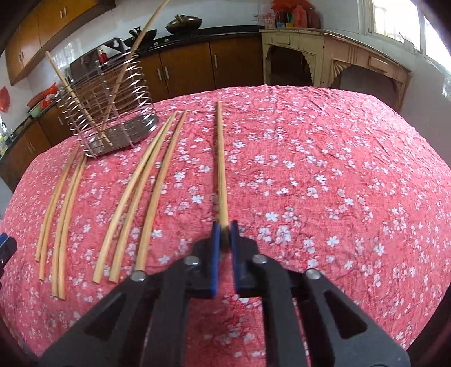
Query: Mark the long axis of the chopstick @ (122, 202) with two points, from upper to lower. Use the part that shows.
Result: (163, 127) and (95, 282)
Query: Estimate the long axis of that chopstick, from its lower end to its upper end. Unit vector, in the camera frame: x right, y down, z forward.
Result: (0.08, -0.76, 0.65)
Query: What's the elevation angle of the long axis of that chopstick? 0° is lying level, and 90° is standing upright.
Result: 0°
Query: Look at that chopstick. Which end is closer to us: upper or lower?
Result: Lower
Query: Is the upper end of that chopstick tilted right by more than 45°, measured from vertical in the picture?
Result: No
